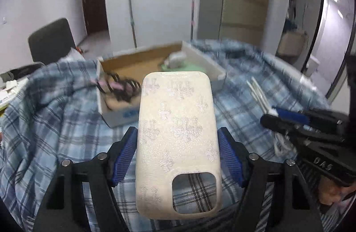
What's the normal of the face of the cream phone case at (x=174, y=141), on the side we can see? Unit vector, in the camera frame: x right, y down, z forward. x=0.03, y=-0.39, z=-0.92
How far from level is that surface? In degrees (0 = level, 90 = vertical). 17 degrees
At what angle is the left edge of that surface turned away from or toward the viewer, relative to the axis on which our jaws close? toward by 1 degree
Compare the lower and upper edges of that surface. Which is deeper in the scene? upper
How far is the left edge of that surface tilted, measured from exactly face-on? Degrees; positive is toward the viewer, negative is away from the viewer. 0
